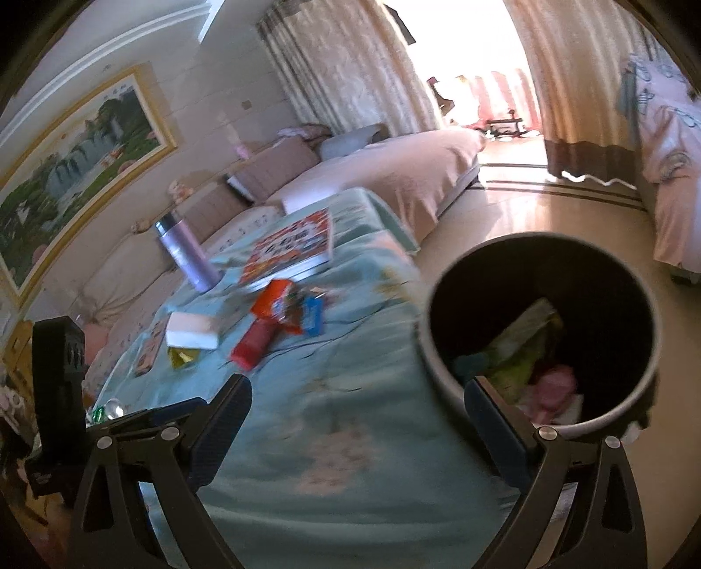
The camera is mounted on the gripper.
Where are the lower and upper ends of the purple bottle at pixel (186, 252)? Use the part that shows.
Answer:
(212, 287) and (162, 216)
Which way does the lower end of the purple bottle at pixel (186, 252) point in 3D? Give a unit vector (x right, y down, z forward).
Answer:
(0.43, 0.77, 0.48)
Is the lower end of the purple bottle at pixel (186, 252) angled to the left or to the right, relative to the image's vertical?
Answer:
Right
